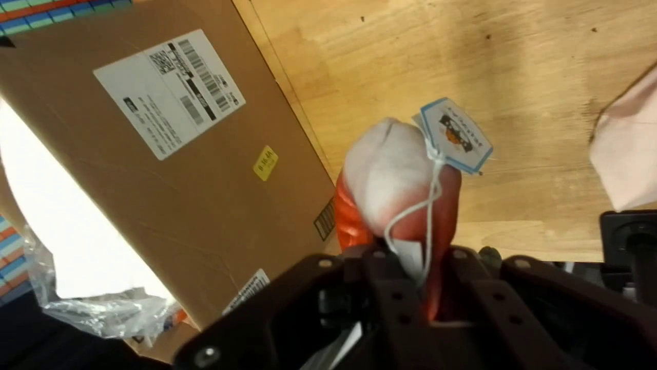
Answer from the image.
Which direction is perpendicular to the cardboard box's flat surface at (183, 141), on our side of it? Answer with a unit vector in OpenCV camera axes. x=0.78, y=-0.18, z=-0.59
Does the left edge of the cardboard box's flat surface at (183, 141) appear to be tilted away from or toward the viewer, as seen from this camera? toward
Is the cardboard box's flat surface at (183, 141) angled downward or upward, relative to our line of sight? up
